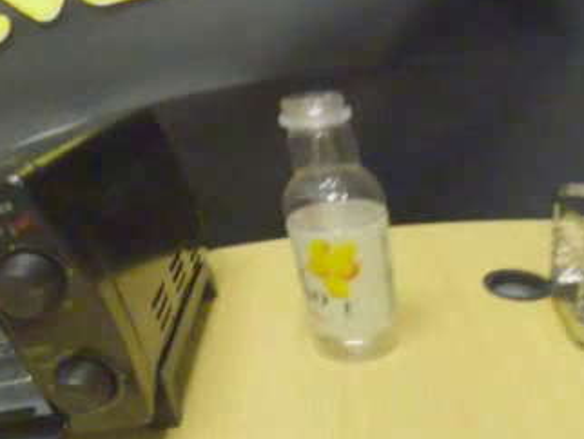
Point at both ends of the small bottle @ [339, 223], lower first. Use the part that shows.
[358, 357] and [313, 93]

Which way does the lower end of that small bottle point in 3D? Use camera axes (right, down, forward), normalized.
x=0.15, y=0.98, z=0.12

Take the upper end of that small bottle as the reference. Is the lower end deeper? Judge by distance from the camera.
Yep

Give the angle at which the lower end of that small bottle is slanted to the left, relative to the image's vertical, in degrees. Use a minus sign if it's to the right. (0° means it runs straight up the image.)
-9

